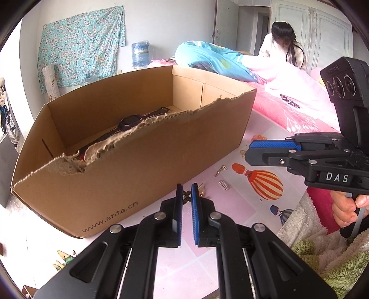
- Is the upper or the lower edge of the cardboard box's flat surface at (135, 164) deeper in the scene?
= The lower edge
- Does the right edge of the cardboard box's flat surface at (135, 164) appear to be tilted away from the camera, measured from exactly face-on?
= Yes
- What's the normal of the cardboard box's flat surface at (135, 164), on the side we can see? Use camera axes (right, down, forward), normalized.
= (0.62, 0.56, -0.54)
